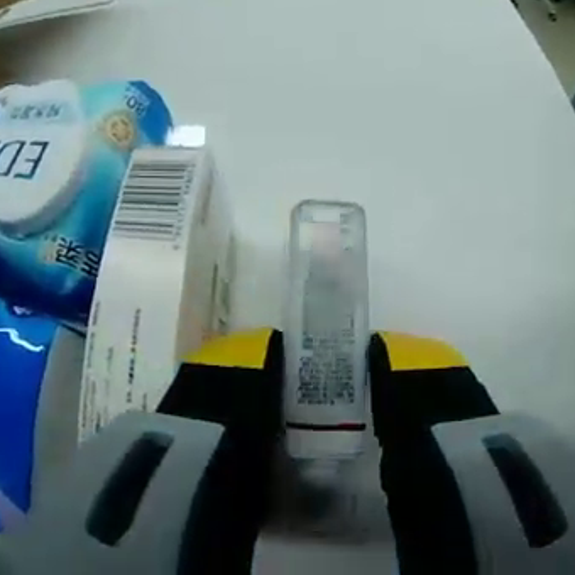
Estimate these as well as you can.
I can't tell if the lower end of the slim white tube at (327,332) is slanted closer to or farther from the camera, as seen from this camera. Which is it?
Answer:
Closer.
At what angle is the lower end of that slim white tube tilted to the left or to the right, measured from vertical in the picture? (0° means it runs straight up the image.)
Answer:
Left by 2 deg.
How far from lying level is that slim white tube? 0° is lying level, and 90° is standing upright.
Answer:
1 deg.
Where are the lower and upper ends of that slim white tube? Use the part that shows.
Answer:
(321,461) and (331,200)
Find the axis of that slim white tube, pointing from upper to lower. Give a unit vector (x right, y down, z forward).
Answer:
(-0.08, 0.96, -0.28)
